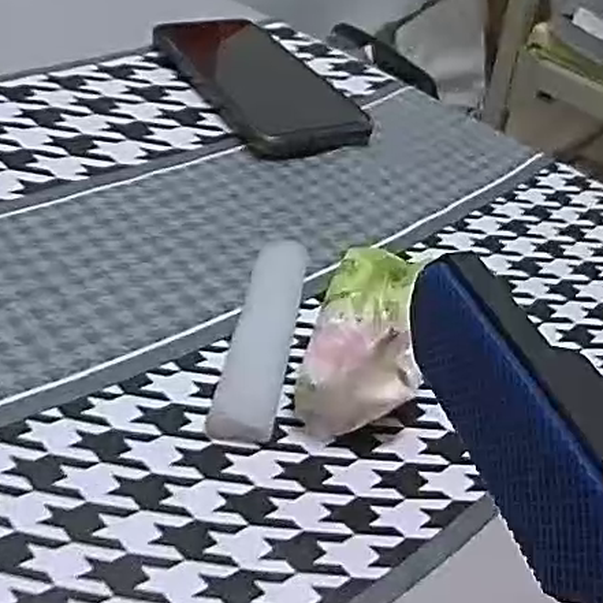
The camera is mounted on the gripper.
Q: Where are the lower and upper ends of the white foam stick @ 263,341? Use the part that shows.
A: 235,442 and 288,240
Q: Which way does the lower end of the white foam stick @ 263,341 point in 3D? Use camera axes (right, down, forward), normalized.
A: x=-0.12, y=0.63, z=-0.77
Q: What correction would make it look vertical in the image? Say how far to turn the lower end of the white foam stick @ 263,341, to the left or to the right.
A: Turn it right by 15°
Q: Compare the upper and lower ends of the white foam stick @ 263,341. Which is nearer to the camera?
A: Lower
